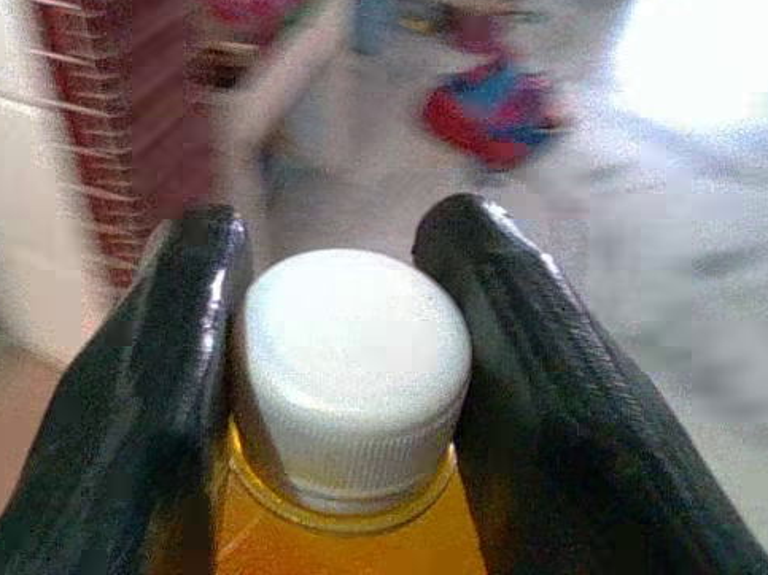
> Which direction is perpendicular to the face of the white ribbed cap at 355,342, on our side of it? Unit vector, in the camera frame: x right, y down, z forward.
(0.14, -0.71, -0.69)
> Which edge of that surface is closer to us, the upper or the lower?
lower
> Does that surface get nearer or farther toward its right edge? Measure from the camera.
farther
